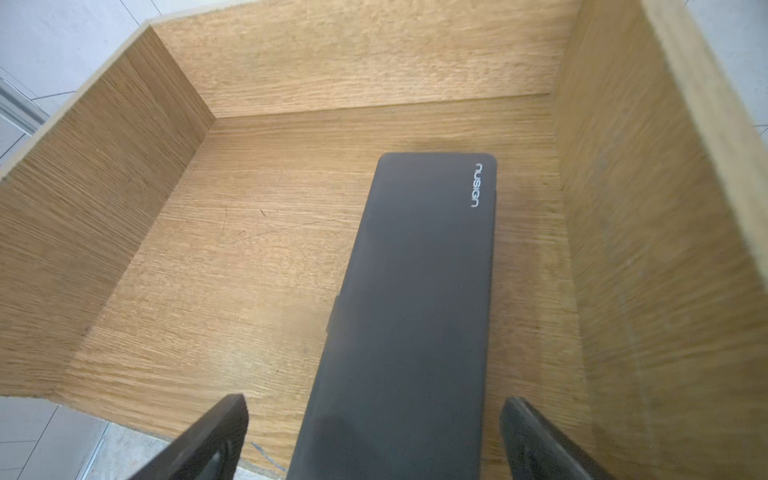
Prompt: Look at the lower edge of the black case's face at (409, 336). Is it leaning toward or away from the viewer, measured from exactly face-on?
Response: toward the viewer

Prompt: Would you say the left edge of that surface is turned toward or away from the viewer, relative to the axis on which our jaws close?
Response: away from the viewer

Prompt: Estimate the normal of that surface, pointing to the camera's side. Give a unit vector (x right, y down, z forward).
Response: [-0.18, -0.50, -0.85]

